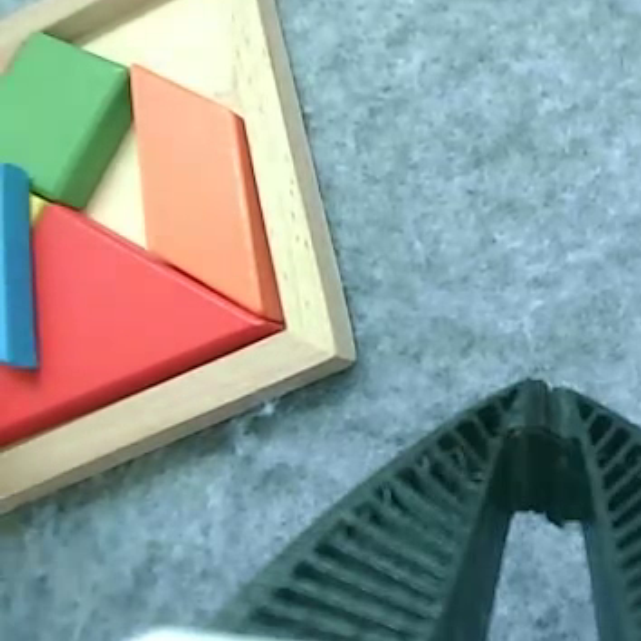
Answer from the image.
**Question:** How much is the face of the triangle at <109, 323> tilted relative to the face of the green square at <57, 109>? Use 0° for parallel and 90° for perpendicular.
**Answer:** 1 degree

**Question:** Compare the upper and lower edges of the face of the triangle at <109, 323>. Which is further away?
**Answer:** the upper edge

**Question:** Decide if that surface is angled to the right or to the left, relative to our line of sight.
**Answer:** to the left

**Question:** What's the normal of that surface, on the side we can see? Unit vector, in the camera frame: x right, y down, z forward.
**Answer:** [-0.55, -0.19, -0.81]

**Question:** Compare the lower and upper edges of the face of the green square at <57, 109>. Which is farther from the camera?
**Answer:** the upper edge

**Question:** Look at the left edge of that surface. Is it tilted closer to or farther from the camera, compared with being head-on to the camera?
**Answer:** farther from the camera

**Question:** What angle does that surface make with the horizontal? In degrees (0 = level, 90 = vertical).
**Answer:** 1 degree

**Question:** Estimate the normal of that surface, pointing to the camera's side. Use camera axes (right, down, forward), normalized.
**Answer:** [-0.53, -0.19, -0.83]

